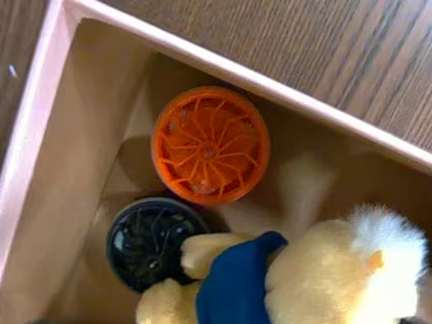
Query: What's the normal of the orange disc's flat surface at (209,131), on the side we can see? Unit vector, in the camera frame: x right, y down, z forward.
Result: (-0.06, 0.06, -1.00)
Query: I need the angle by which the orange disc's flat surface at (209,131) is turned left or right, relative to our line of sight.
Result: 4° left.
